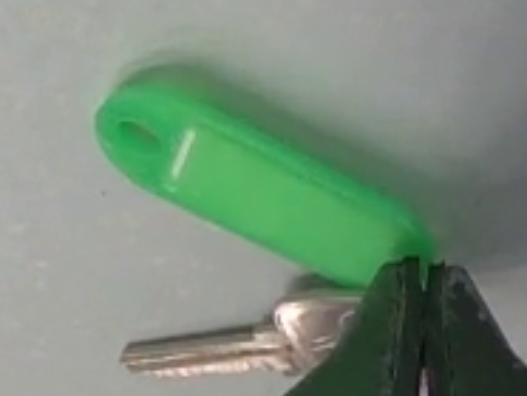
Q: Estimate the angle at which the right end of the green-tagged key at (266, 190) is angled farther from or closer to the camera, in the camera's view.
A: farther by 6 degrees
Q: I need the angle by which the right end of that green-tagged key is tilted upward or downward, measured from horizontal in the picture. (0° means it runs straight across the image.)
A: down by 30 degrees
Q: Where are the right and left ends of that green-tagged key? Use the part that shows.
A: (421, 278) and (107, 98)
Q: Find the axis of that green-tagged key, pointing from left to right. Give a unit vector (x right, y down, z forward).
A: x=0.86, y=0.50, z=0.11
